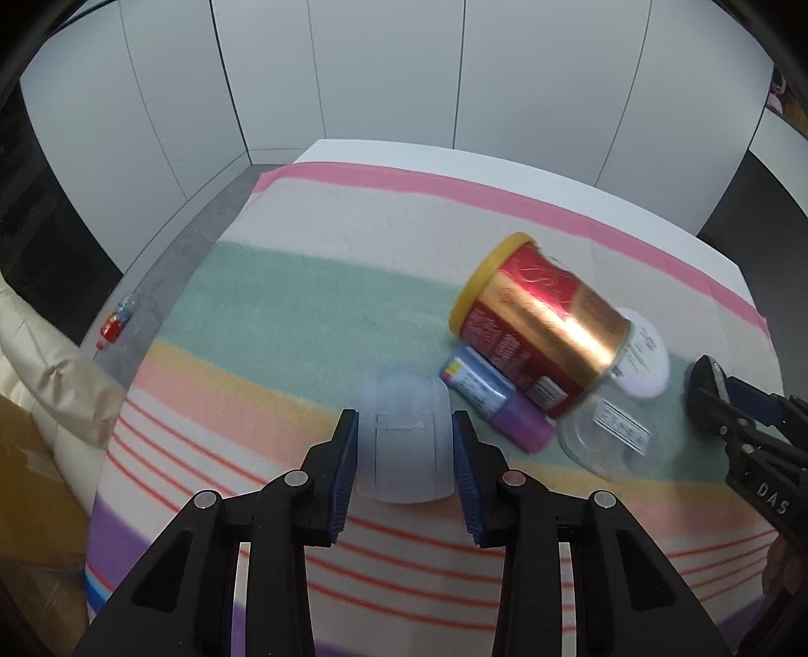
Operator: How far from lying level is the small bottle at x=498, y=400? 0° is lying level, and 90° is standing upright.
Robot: 8 degrees
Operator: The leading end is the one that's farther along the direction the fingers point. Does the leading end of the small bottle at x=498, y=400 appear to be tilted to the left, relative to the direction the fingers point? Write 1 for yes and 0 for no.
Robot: 1
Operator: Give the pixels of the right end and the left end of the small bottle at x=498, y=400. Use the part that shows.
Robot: x=545, y=445 and x=449, y=355
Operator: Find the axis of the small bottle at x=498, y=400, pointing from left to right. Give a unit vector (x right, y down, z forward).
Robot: x=0.72, y=0.66, z=-0.23
